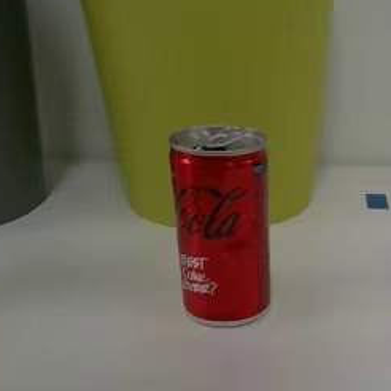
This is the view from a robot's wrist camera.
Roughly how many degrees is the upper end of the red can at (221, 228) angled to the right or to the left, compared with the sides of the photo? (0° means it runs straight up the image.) left by 2°
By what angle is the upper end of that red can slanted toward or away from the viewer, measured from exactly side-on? toward by 25°
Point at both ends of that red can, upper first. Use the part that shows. (217, 127) and (225, 324)
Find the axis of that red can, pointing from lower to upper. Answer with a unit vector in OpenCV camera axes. x=-0.04, y=-0.93, z=-0.36
